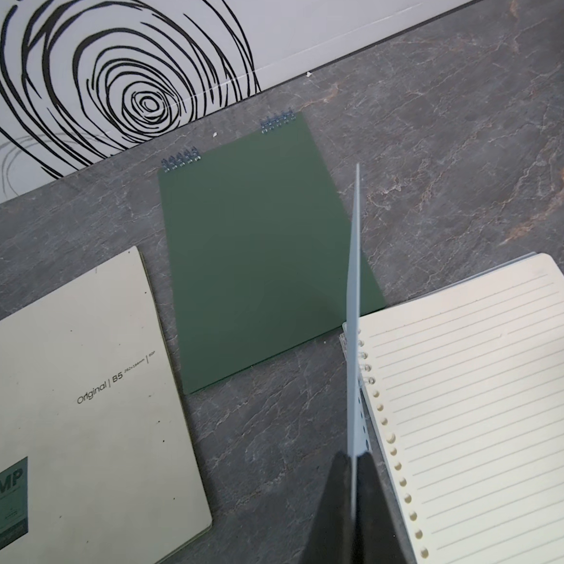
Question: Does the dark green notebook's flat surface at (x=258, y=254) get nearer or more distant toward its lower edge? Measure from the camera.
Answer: Nearer

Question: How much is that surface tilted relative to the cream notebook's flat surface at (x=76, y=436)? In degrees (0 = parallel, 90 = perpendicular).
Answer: 0 degrees

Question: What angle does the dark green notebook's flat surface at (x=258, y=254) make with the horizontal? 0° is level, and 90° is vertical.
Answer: 0 degrees

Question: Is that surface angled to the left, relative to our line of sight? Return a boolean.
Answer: True

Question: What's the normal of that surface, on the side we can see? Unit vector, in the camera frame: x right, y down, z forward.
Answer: x=-0.32, y=-0.43, z=-0.84

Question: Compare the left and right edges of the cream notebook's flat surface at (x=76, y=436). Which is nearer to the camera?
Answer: The right edge

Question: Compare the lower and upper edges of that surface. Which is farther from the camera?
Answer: The upper edge

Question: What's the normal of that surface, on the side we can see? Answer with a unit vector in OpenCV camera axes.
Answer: x=-0.33, y=-0.43, z=-0.84

